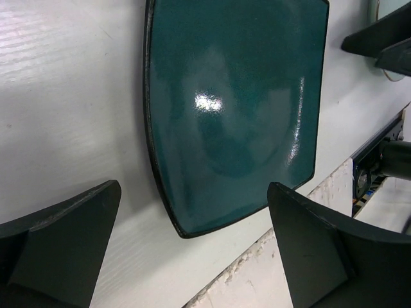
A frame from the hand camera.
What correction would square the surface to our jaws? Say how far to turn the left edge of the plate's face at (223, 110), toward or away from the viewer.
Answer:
turn it 38 degrees away from the viewer
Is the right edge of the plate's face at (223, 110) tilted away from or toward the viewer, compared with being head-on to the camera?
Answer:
away
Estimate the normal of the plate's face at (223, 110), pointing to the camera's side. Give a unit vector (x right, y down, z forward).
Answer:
x=0.62, y=0.17, z=-0.76
